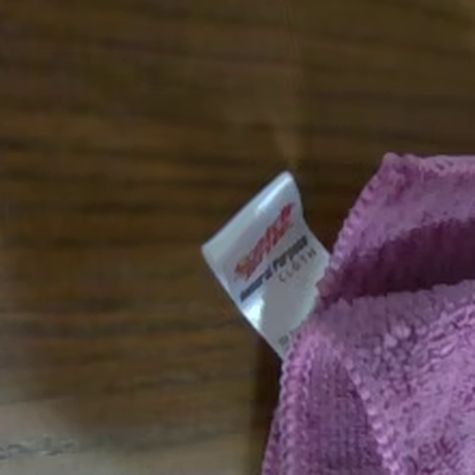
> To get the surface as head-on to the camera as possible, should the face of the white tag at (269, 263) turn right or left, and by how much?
turn it 10 degrees left
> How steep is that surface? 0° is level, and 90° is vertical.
0 degrees
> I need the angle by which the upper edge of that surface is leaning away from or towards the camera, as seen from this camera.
4 degrees towards
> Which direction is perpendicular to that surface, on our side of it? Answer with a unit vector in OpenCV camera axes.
(0.14, 0.03, -0.99)
